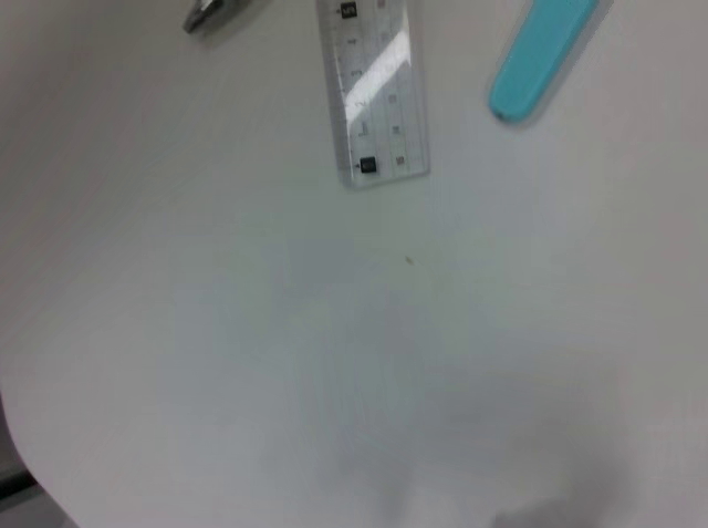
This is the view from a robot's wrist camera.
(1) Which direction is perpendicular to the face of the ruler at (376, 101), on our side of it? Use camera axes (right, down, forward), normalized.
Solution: [-0.16, 0.01, -0.99]
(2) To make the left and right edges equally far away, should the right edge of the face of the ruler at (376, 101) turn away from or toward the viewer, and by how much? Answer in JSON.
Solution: {"turn": "away", "degrees": 8}
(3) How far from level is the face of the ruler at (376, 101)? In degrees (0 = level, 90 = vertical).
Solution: 2 degrees
